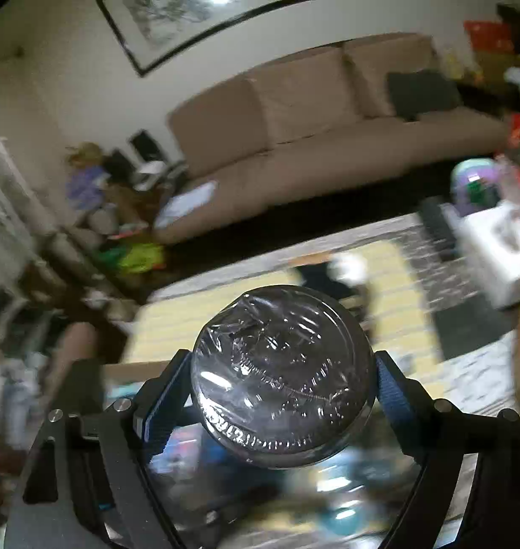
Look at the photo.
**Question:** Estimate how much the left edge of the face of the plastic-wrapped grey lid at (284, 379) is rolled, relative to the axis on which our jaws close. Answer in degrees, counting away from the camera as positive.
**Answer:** 4

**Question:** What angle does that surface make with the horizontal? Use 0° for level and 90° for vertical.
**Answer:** 19°

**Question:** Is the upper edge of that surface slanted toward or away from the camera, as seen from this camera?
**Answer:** Away from the camera

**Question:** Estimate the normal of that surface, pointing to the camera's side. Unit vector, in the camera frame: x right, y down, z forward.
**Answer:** x=-0.12, y=-0.63, z=-0.77

